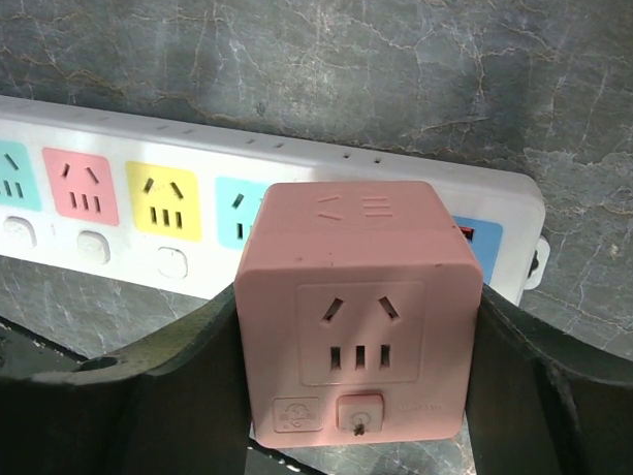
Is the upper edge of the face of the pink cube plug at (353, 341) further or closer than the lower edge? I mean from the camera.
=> Closer.
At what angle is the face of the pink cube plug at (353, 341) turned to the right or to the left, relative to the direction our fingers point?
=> To the right by 5°.
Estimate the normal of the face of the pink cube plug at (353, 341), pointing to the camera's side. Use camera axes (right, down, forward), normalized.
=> x=-0.02, y=0.40, z=-0.92
